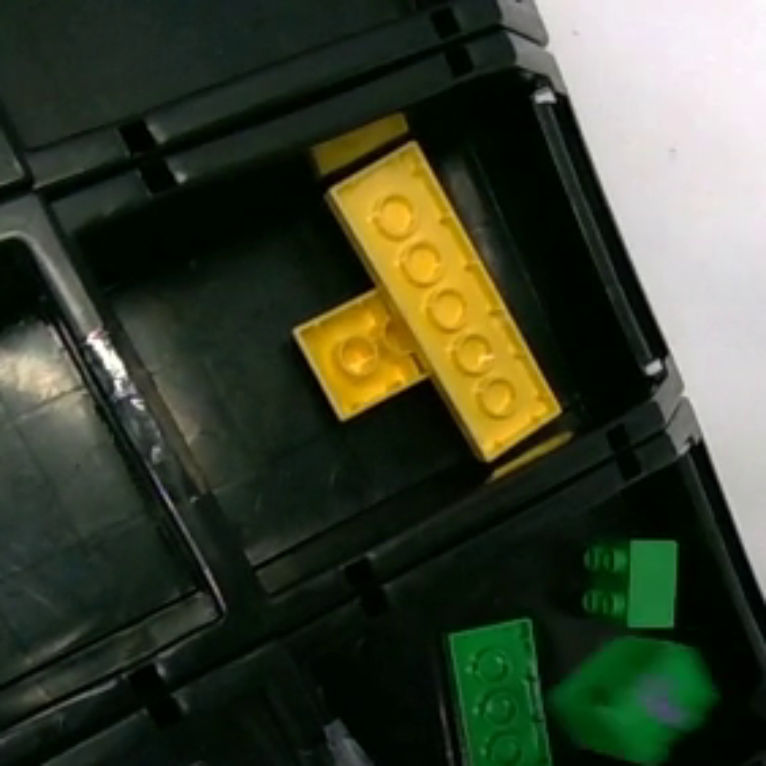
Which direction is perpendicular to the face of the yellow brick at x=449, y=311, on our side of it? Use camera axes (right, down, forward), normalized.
x=0.23, y=-0.01, z=-0.97
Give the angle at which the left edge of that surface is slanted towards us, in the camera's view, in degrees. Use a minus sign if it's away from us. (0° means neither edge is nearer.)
17
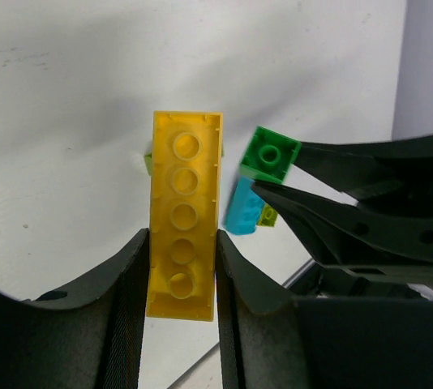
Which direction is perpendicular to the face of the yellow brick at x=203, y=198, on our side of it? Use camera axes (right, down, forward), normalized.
x=-0.01, y=0.08, z=-1.00
